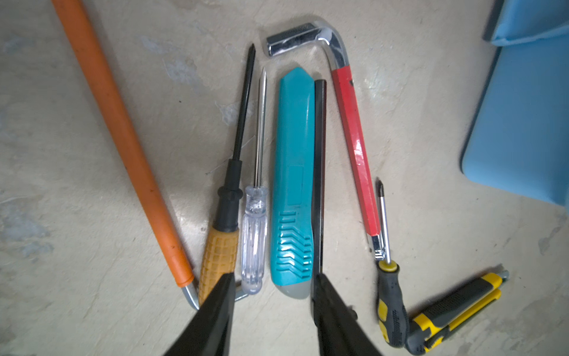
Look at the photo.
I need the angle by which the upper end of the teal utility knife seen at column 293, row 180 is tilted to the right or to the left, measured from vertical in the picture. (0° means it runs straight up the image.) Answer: 3° right.
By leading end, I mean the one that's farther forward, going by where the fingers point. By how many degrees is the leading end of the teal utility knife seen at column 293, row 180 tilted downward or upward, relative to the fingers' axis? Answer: 74° up.
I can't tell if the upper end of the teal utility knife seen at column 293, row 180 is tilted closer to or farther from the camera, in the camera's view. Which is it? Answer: Closer.
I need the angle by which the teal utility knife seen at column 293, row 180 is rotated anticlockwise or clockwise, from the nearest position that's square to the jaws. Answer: 2° clockwise.
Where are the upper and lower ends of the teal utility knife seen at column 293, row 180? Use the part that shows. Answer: column 298, row 67 and column 288, row 297
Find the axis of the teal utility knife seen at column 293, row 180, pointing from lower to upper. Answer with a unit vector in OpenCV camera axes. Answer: x=0.04, y=-0.98, z=-0.21
